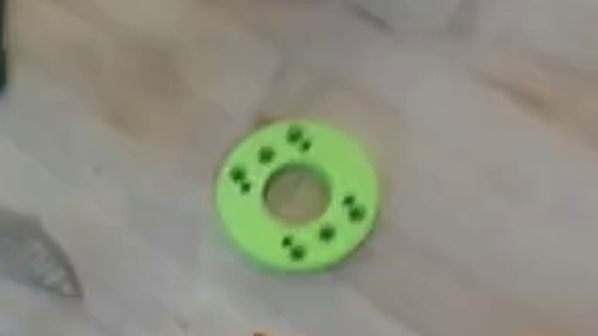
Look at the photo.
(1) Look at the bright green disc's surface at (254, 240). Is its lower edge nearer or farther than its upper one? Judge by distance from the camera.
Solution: nearer
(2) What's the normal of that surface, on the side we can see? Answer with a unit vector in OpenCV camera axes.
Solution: (0.03, -0.26, -0.96)
